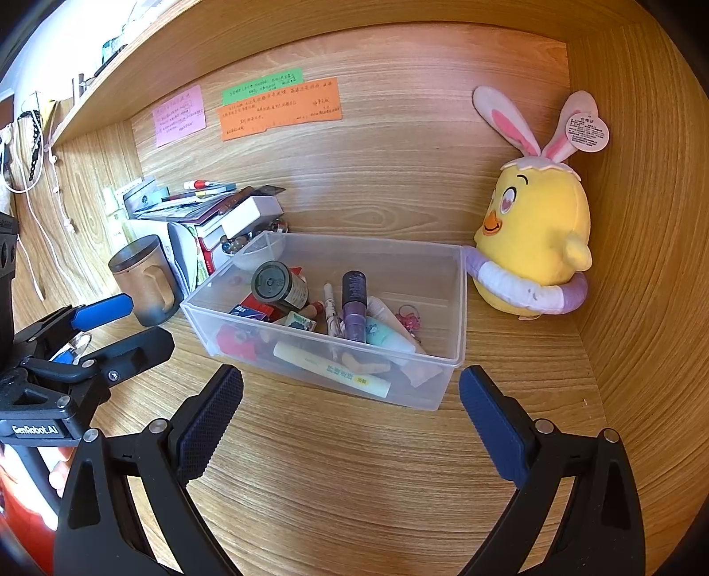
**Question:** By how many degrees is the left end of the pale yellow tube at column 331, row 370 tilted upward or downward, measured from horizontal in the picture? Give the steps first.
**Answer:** Ends: left column 274, row 347; right column 388, row 391
Result: upward by 21 degrees

